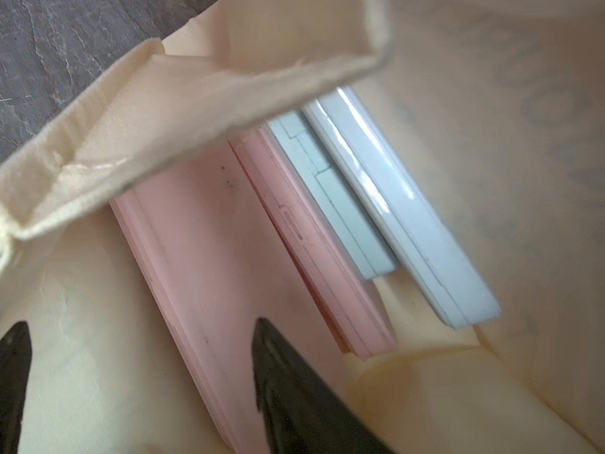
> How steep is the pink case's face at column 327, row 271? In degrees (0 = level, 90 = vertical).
55 degrees
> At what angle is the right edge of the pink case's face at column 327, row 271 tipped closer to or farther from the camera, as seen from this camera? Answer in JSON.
{"direction": "none", "degrees": 0}
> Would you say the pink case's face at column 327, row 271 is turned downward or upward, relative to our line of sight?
down
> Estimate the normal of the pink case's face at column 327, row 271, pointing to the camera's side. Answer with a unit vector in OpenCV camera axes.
[-0.04, 0.32, -0.95]
